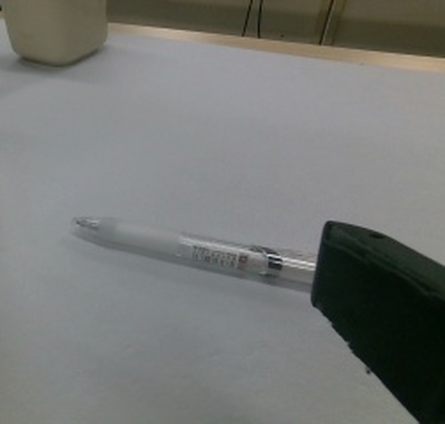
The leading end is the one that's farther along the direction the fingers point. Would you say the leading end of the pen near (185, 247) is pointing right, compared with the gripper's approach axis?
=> no
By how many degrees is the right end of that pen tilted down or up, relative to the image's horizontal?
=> 12 degrees down
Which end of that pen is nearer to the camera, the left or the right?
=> the right end
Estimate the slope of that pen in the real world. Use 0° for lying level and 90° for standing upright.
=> 3 degrees
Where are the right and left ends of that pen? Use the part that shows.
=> (314, 274) and (72, 223)
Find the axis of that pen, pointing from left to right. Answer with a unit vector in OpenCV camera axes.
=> (0.98, 0.17, -0.10)
